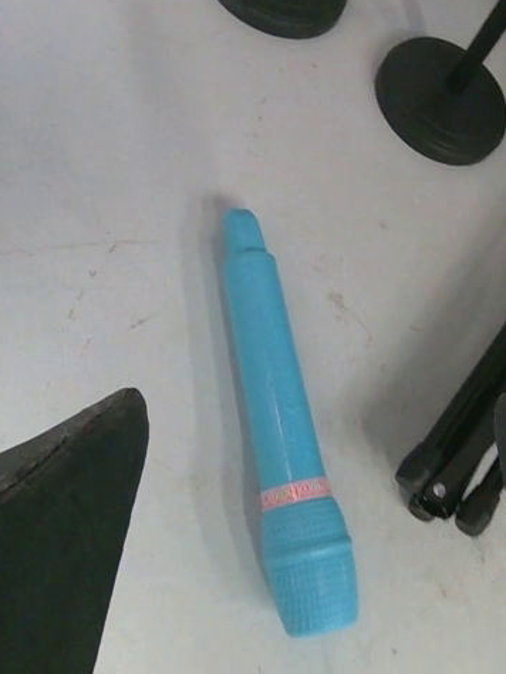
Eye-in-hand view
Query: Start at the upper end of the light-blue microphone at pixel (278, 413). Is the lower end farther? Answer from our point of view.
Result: No
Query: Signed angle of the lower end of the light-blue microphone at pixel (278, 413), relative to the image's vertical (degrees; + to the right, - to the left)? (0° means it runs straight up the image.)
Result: 12
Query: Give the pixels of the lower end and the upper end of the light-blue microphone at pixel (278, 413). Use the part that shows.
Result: (323, 632) and (235, 209)
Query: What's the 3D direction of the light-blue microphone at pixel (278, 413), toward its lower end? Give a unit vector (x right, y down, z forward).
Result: [0.18, 0.91, -0.37]
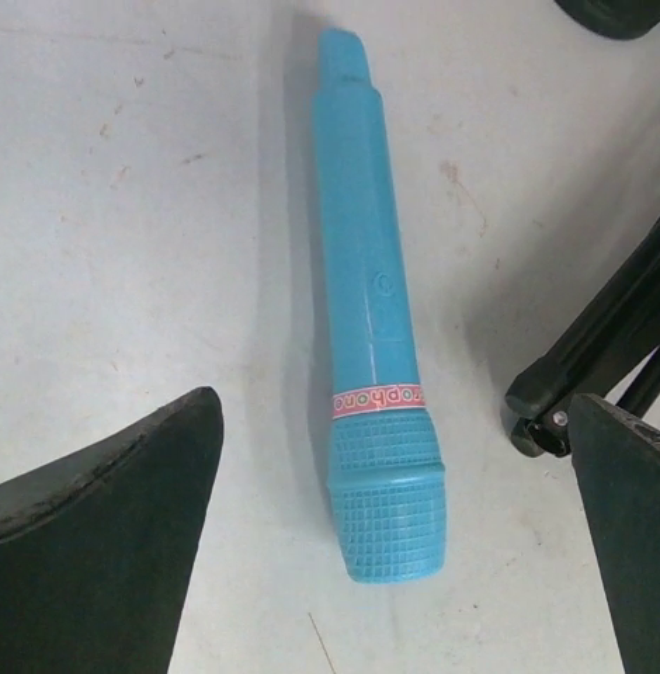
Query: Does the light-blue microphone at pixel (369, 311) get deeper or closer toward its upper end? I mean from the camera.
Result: Deeper
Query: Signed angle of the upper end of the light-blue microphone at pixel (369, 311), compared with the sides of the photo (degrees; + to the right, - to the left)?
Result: -6
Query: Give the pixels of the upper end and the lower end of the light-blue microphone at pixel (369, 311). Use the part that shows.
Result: (340, 27) and (398, 582)
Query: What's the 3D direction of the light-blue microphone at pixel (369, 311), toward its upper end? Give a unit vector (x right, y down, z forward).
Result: [-0.08, -0.96, 0.26]
